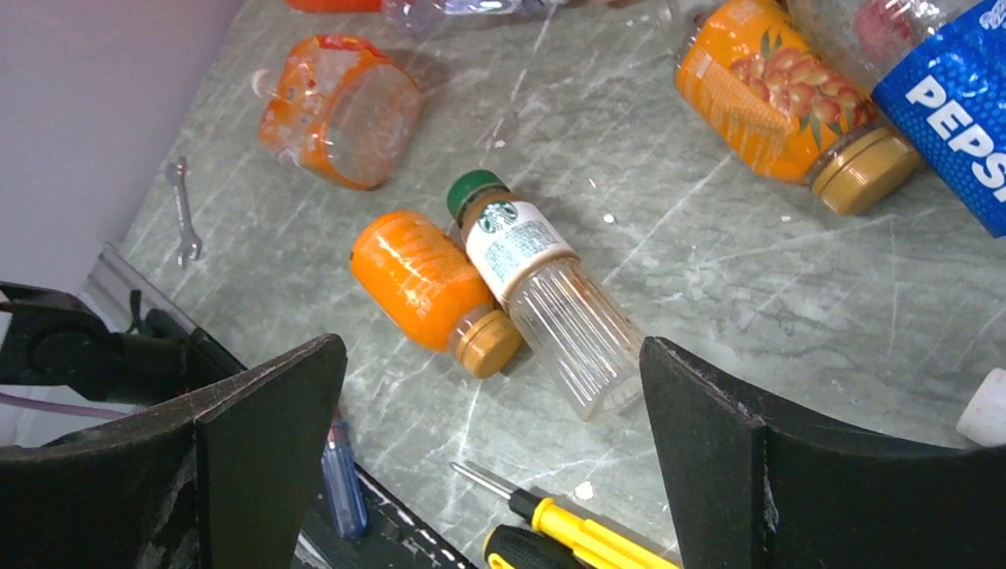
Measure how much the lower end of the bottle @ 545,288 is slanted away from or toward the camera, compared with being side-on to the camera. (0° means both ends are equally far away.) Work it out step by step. Ends: lower 628,404; upper 464,175
Axis, upper to lower (right, down, forward): (0.49, 0.73, -0.48)
Result: toward the camera by 28 degrees
